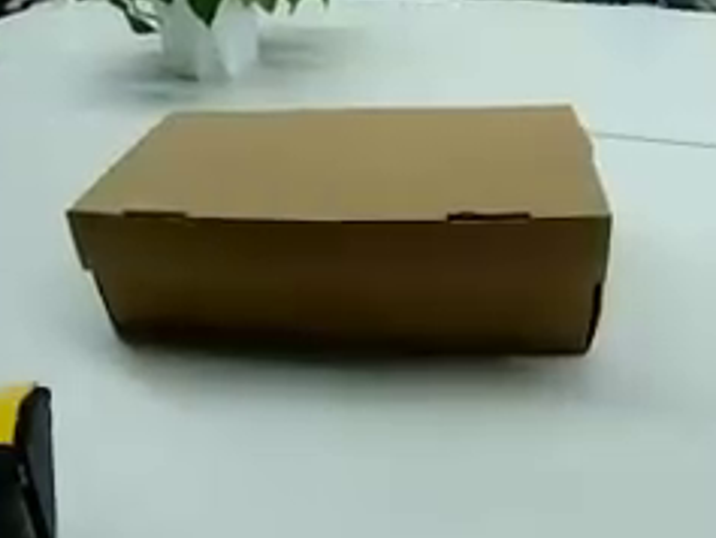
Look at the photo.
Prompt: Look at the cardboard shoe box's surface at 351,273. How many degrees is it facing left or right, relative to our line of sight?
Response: 13 degrees left

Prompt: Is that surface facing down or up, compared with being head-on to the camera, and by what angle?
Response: 38 degrees down

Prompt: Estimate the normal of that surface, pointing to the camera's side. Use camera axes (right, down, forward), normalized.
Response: (-0.17, 0.60, -0.78)

